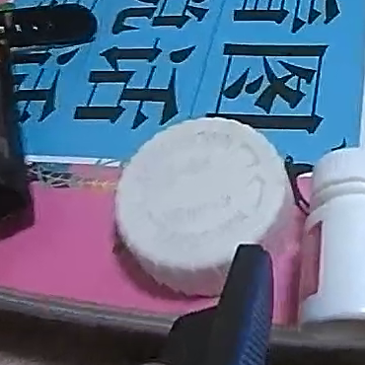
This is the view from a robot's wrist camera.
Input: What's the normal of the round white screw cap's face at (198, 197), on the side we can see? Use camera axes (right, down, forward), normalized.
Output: x=-0.29, y=-0.52, z=-0.80
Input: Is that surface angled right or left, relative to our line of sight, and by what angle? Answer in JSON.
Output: {"direction": "left", "degrees": 18}
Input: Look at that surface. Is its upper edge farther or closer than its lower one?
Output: farther
